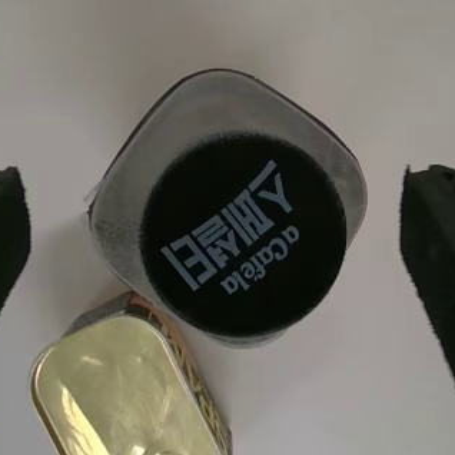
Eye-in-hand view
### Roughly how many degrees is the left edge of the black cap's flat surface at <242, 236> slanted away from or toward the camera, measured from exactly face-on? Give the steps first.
Normal (right, down, forward): [0.03, 0.13, -0.99]
Result: 3 deg toward

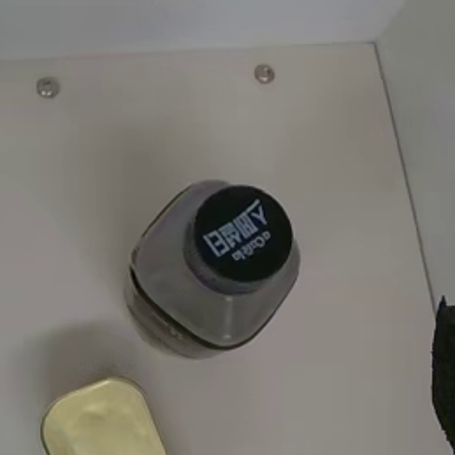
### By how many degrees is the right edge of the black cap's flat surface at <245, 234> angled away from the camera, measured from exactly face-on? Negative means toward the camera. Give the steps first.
Normal (right, down, forward): [0.19, -0.25, -0.95]
Result: 13

